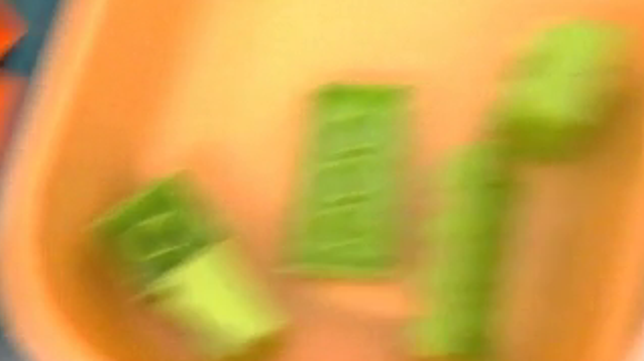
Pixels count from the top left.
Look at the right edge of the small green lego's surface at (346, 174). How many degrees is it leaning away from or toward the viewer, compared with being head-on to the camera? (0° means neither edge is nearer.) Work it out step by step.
Normal (right, down, forward): x=-0.07, y=-0.34, z=-0.94
Result: 3 degrees toward.
